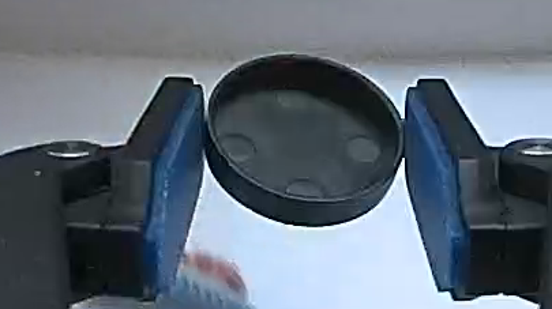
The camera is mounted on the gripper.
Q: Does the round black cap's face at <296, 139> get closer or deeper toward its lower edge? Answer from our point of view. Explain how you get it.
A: Normal (right, down, forward): x=0.08, y=-0.64, z=-0.77
Result: closer
